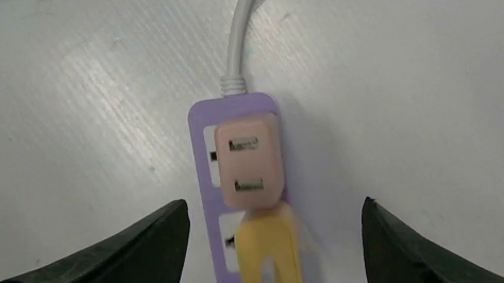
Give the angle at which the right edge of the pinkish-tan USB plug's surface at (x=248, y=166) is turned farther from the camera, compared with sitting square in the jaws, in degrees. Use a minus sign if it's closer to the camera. -1
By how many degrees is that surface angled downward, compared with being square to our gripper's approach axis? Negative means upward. -41
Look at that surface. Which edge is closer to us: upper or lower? upper
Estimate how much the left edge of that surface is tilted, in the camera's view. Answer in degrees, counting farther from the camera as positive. 7
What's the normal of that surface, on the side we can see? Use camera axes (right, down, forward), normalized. (-0.12, 0.13, -0.98)
